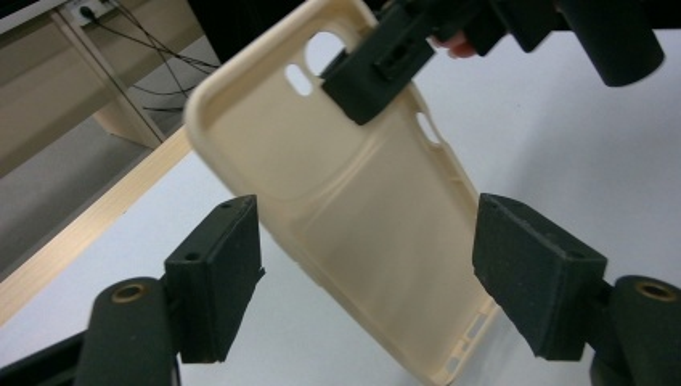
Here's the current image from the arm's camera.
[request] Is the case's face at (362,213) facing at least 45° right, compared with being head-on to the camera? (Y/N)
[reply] N
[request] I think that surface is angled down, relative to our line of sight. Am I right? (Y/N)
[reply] Y
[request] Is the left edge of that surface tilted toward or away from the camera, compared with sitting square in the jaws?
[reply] toward the camera
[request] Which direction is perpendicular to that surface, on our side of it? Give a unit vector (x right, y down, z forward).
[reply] x=0.49, y=0.07, z=-0.87
